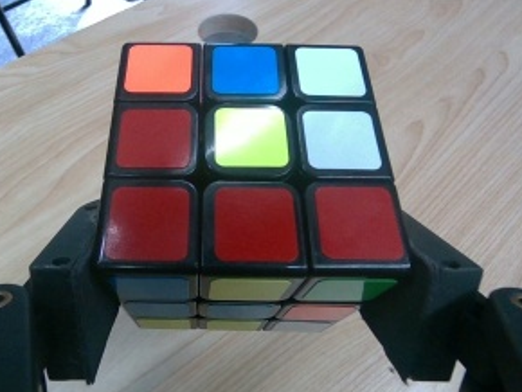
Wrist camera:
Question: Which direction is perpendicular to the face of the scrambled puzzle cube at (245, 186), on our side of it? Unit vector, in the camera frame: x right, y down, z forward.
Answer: x=0.15, y=-0.43, z=-0.89

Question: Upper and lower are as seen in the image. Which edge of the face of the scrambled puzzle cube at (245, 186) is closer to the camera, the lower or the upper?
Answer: lower

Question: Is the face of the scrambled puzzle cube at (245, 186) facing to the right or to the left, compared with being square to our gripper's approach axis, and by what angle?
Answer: right by 1°

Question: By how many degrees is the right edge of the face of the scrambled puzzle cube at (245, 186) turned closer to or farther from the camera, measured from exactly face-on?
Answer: farther by 7°

